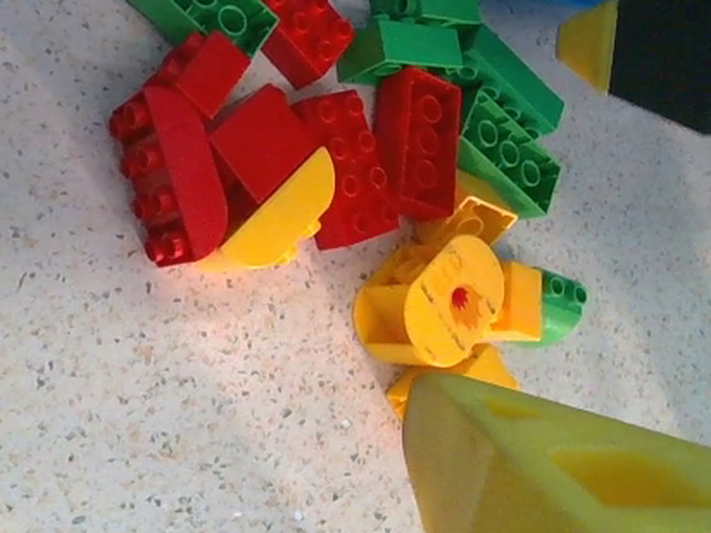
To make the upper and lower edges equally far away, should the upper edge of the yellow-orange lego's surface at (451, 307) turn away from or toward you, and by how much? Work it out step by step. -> Normal (right, down, forward): (0.65, -0.09, -0.76)
Result: turn it toward me by 5 deg
